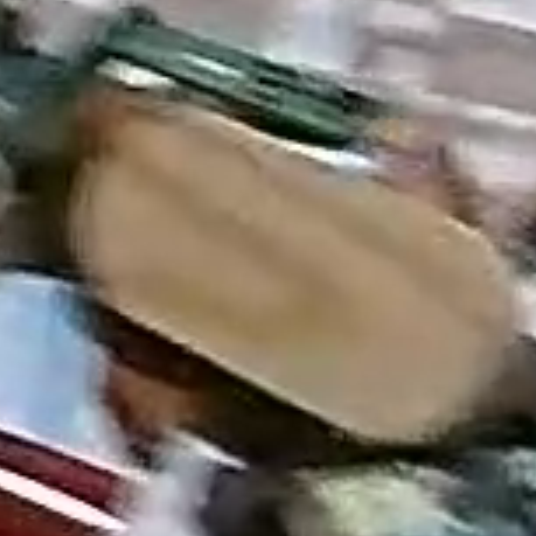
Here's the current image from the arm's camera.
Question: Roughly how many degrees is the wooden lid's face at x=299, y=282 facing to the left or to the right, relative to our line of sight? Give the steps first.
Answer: Normal (right, down, forward): x=-0.37, y=-0.16, z=-0.92
Result: to the left by 21 degrees

